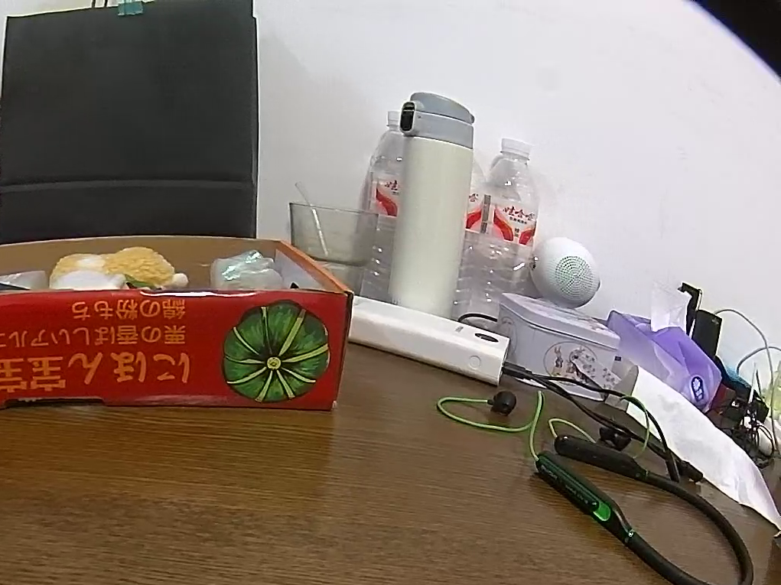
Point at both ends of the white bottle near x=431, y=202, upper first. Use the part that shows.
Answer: x=435, y=94 and x=421, y=311
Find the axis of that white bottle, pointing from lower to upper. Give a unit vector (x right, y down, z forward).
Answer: [0.13, -0.97, -0.18]
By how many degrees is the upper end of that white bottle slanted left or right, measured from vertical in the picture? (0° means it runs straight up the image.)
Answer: right by 4 deg
